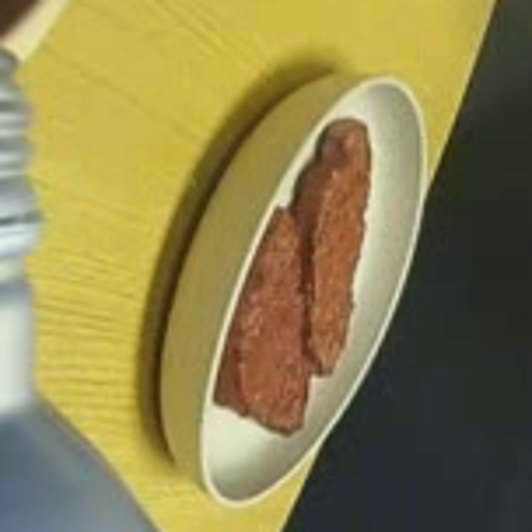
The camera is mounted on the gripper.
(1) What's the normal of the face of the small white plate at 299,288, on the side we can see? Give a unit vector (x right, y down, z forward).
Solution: x=0.86, y=0.29, z=-0.42
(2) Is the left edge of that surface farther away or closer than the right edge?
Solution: Closer
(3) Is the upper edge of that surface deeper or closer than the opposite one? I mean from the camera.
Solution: Closer
